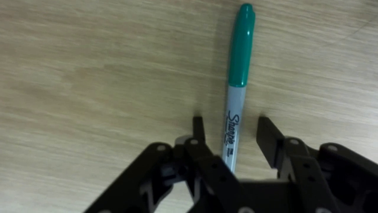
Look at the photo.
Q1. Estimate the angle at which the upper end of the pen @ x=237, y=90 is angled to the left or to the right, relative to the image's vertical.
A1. 6 deg to the right

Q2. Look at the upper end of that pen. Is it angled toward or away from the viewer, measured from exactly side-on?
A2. Toward the viewer

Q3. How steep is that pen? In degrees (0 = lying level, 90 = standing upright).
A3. 0 deg

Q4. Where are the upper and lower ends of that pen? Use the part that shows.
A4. x=246, y=3 and x=228, y=171

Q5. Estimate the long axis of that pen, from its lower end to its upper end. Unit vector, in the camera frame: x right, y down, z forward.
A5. (0.02, -0.93, -0.38)

